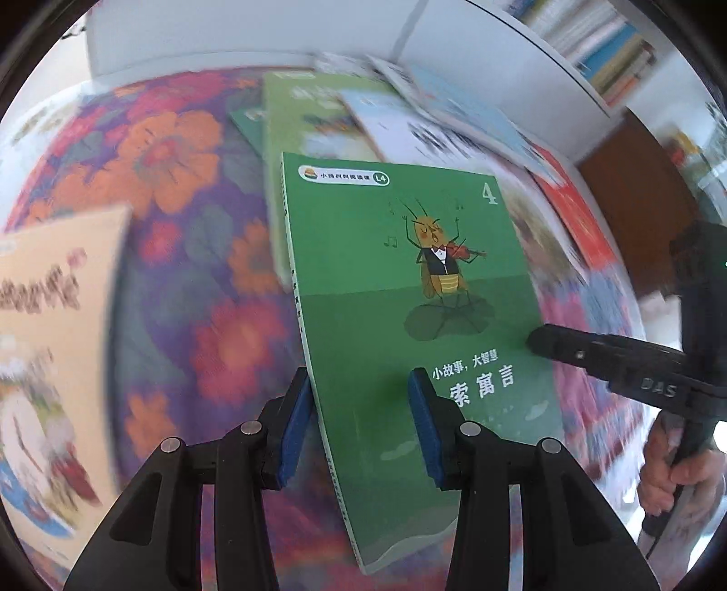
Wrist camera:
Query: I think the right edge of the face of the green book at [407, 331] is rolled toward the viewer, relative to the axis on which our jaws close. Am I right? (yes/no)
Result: No.
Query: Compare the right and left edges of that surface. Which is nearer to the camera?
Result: Left.
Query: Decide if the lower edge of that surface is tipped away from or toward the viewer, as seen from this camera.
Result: Toward.
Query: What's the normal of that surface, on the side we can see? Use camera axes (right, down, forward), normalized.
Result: [0.32, -0.31, -0.90]
